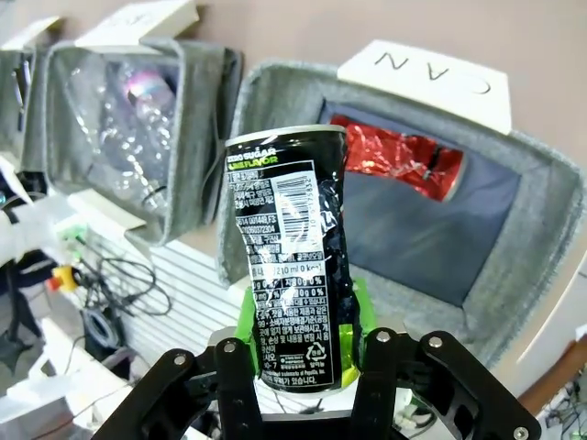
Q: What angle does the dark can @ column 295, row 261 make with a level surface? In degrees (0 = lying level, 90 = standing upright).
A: 6°
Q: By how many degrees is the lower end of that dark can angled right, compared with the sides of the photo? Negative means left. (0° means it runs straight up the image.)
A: 10
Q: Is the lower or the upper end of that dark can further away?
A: the lower end
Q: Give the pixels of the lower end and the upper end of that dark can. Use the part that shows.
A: column 318, row 392 and column 273, row 129
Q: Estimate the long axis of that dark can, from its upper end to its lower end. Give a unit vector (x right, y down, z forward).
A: [0.17, 0.98, 0.08]
